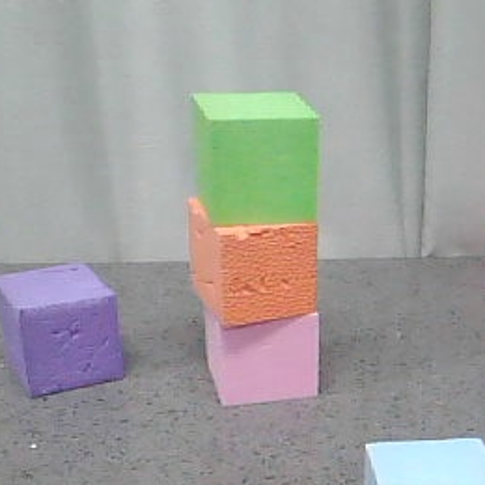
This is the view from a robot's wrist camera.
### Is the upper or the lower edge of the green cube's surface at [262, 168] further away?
The lower edge

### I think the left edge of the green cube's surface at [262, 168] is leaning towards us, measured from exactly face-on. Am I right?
Yep

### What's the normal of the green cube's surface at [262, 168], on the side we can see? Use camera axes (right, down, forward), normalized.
[0.16, 0.38, -0.91]

